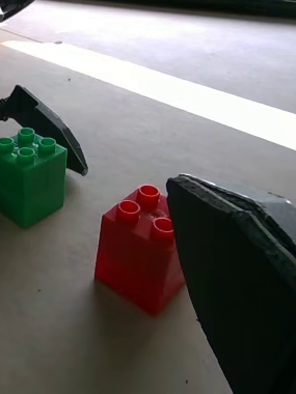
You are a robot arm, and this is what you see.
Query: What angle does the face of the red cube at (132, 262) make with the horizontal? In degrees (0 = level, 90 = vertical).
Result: 88°.
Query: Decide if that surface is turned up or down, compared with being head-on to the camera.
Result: Down.
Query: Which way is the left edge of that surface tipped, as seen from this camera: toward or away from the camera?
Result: Away.
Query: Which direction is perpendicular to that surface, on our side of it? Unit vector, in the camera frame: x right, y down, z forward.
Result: (-0.51, 0.42, -0.75)
